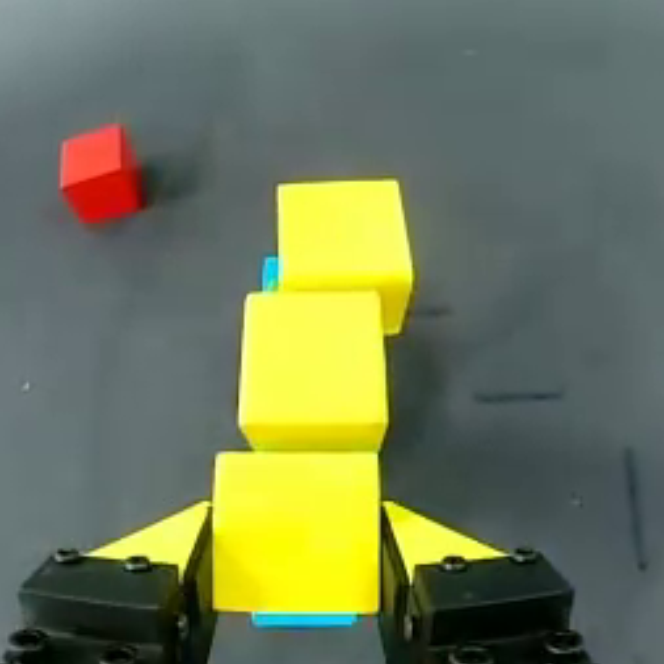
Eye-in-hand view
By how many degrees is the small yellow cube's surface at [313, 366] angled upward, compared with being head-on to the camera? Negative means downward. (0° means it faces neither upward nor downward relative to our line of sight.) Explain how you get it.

Normal (right, down, forward): [0.00, -0.43, -0.90]
Result: 22

